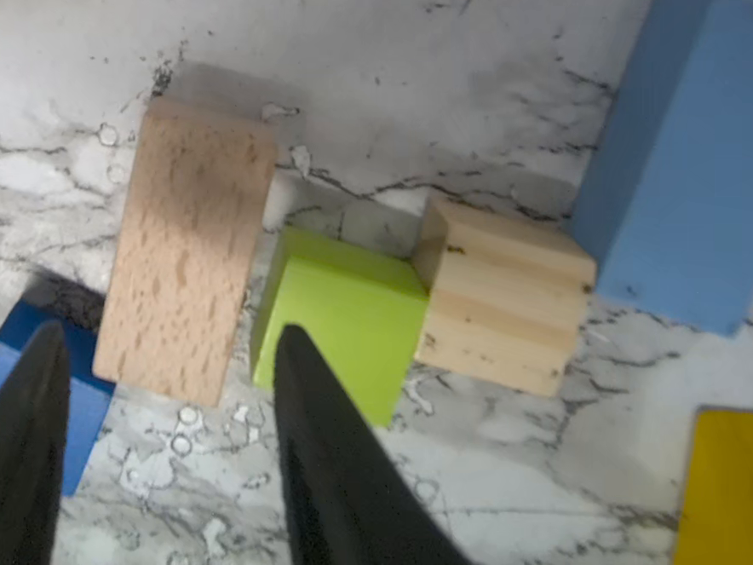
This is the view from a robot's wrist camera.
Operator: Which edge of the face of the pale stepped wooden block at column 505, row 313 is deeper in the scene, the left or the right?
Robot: Right
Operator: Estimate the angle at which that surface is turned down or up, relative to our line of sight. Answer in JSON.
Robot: {"direction": "down", "degrees": 30}
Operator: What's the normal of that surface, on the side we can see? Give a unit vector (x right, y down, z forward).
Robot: x=0.19, y=0.46, z=-0.87
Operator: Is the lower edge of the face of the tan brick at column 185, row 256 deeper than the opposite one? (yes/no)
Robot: Yes
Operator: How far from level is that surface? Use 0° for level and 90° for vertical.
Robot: 1°
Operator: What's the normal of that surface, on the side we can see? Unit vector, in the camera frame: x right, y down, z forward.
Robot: x=0.19, y=0.48, z=-0.86
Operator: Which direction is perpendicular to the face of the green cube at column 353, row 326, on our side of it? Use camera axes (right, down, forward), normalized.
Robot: x=0.17, y=0.46, z=-0.87
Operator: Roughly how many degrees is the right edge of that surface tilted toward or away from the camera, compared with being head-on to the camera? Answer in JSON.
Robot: {"direction": "away", "degrees": 8}
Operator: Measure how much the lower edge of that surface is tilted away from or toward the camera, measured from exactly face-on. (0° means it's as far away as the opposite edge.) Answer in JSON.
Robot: {"direction": "away", "degrees": 31}
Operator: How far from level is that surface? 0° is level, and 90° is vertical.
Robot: 2°
